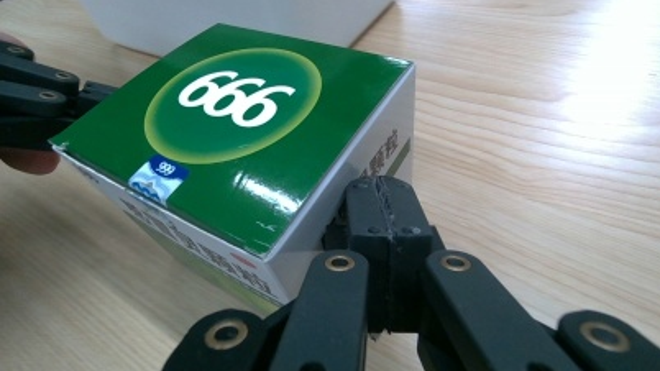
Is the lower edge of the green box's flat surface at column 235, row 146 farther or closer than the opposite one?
Closer

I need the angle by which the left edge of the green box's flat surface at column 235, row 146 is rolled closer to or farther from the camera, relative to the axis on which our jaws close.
Farther by 5°

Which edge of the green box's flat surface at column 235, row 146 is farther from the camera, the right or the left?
Left

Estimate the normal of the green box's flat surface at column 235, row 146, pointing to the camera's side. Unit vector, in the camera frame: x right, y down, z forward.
[-0.12, -0.58, -0.80]

